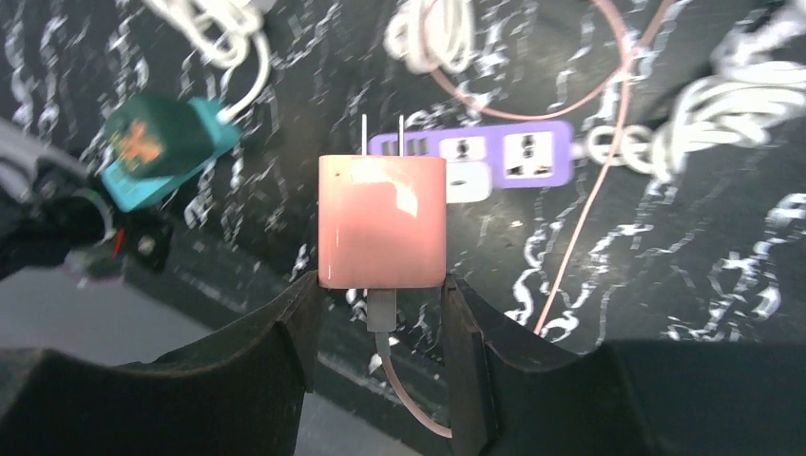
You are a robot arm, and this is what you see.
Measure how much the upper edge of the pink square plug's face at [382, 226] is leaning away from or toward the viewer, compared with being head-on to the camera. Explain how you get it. Normal (right, down, forward): (0.07, 0.05, -1.00)
Result: toward the viewer by 3°
